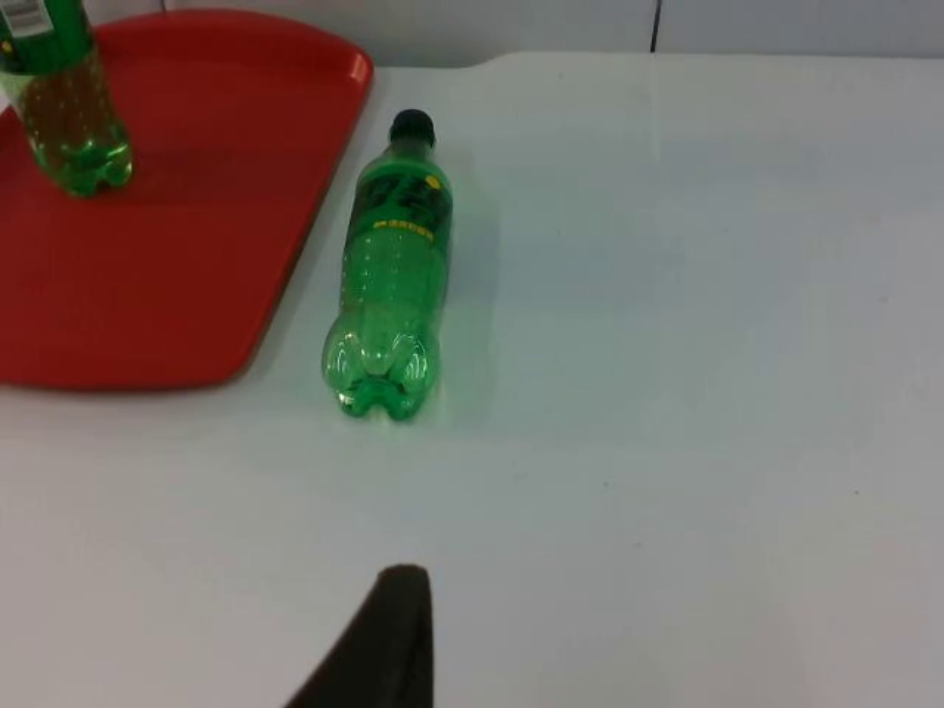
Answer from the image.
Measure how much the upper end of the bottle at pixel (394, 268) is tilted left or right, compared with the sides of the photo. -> right by 7 deg
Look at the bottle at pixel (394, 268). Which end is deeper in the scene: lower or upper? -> upper
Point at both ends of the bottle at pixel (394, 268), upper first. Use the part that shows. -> (412, 109) and (376, 419)
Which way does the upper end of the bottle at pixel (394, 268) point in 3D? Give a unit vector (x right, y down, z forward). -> (0.04, -0.82, 0.57)
